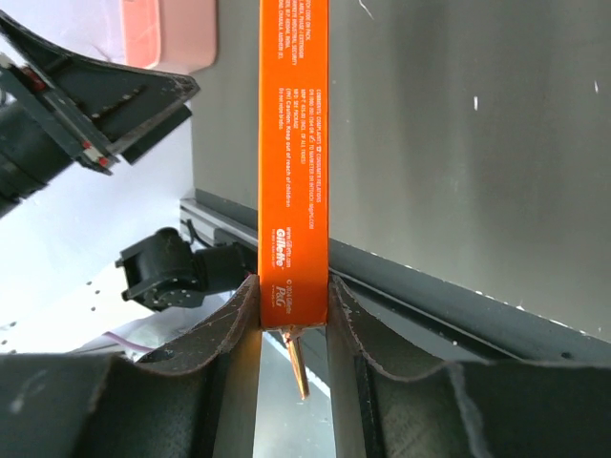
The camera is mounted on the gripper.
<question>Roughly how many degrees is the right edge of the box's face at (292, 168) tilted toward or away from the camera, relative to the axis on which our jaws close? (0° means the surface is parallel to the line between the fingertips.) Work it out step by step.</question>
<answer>Normal (right, down, forward): x=0.03, y=-0.01, z=-1.00
Line between the fingertips: x=1.00, y=0.01, z=0.01
Result: away from the camera by 1°</answer>
